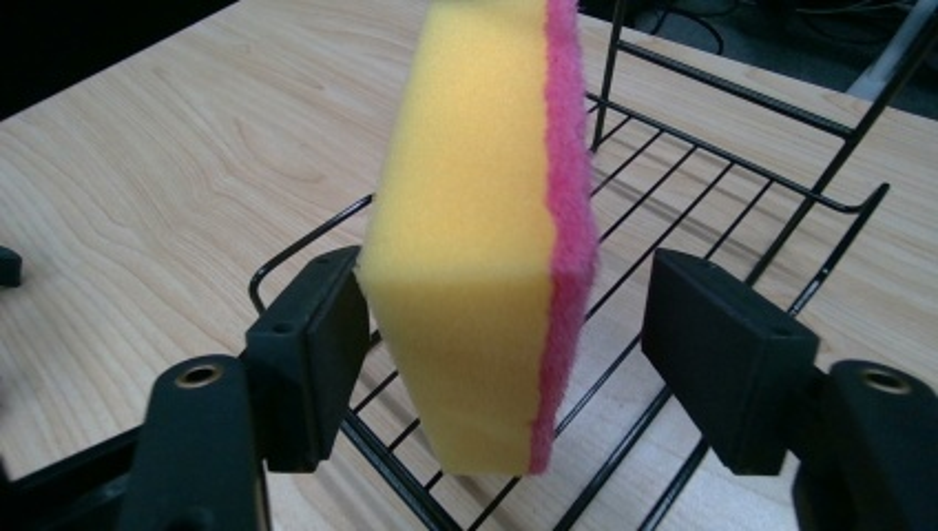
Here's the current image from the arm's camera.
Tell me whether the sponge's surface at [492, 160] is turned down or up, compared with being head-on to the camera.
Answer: Up.
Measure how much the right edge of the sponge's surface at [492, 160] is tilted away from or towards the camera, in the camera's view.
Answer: Towards by 6°.
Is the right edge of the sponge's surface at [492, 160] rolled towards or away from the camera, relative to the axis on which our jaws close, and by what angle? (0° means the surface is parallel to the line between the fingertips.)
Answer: Towards by 6°.
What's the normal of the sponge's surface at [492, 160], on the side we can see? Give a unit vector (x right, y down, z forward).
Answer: x=-0.10, y=-0.56, z=-0.82
